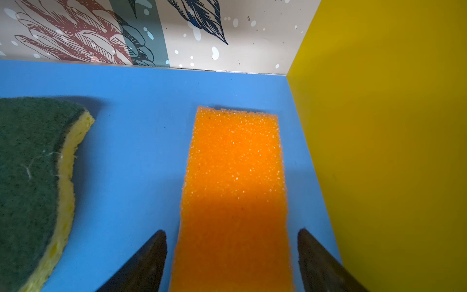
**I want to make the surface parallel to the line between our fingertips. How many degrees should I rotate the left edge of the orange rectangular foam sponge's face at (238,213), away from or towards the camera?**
turn it 7 degrees away from the camera

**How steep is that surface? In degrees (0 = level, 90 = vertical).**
1 degree

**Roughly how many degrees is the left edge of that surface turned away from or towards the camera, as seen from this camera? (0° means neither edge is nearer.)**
9 degrees towards the camera

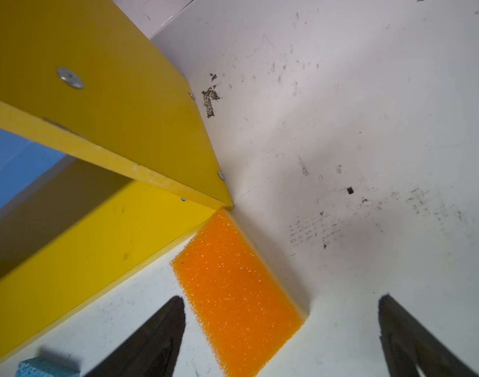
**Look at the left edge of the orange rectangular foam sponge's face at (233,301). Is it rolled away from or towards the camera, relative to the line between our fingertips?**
away from the camera

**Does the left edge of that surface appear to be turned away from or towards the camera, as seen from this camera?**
away from the camera

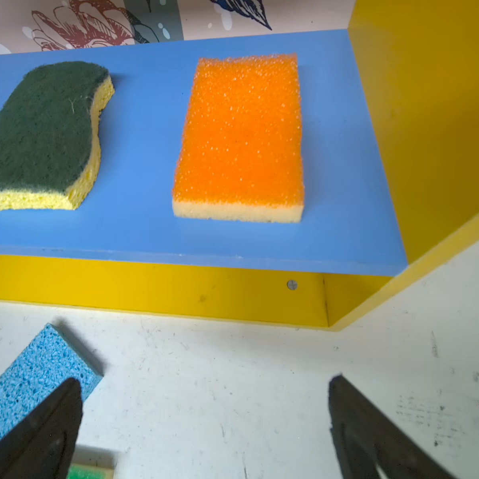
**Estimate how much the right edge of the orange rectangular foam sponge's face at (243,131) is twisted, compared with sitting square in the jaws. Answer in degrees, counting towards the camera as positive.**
7

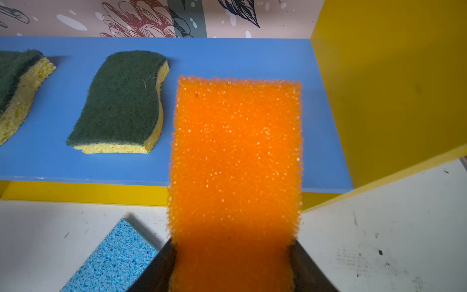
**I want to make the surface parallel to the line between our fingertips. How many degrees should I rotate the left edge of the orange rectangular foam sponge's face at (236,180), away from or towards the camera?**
turn it 4 degrees away from the camera

